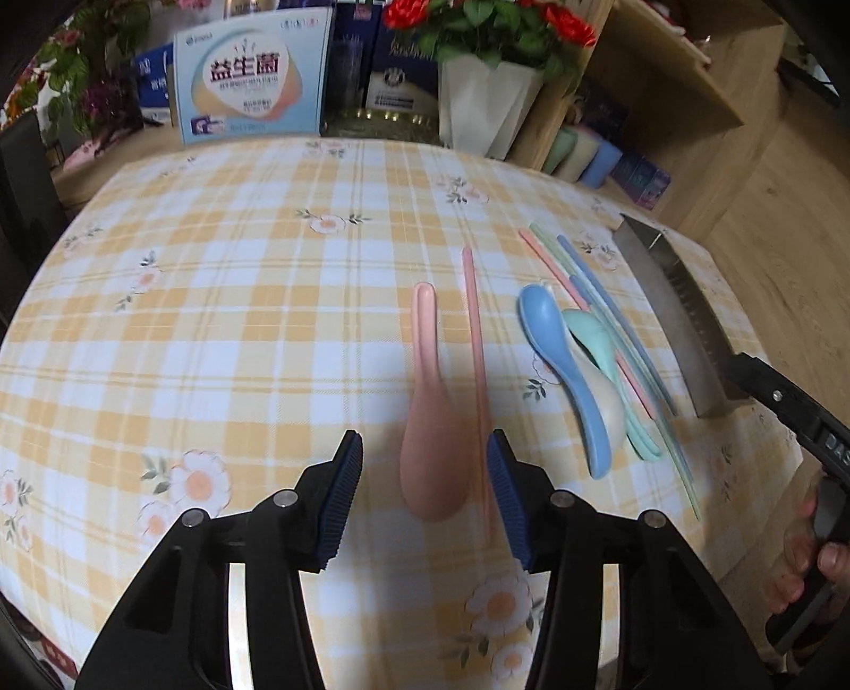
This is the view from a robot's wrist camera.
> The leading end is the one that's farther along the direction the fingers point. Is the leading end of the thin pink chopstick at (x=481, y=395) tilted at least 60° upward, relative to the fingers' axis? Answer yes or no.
No.
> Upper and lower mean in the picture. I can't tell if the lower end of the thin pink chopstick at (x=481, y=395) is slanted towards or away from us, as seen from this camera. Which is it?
Towards us.
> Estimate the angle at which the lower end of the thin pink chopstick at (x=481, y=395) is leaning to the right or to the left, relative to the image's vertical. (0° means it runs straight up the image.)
4° to the right.
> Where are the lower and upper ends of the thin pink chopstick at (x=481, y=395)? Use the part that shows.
(x=487, y=544) and (x=466, y=246)
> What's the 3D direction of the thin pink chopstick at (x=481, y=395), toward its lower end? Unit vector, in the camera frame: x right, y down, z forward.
[-0.02, 0.82, -0.57]
